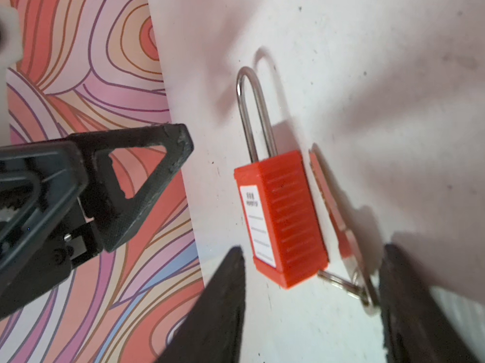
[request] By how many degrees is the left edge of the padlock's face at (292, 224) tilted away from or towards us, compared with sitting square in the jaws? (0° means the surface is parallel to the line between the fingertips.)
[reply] Towards by 20 degrees.
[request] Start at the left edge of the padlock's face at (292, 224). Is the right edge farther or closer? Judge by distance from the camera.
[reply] Farther.
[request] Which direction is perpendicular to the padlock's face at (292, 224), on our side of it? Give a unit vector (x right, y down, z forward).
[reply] x=0.17, y=0.02, z=-0.99
